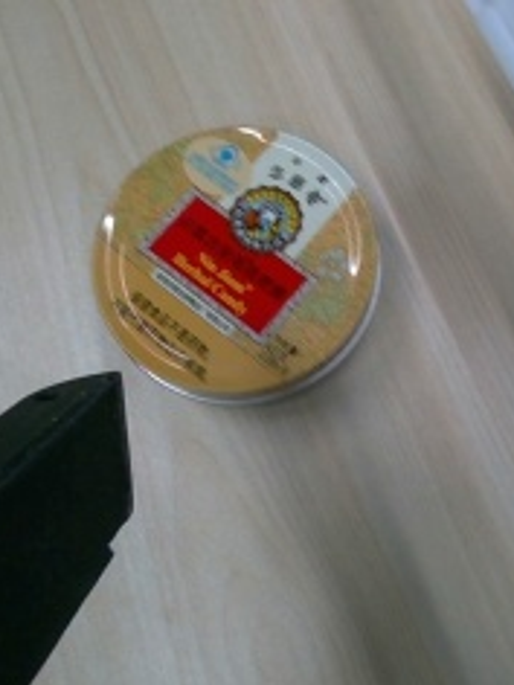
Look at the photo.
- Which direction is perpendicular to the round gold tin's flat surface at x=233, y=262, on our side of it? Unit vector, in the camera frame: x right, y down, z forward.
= x=-0.15, y=-0.25, z=-0.96
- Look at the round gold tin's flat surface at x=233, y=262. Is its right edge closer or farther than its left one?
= closer
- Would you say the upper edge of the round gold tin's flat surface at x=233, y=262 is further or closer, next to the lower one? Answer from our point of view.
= further
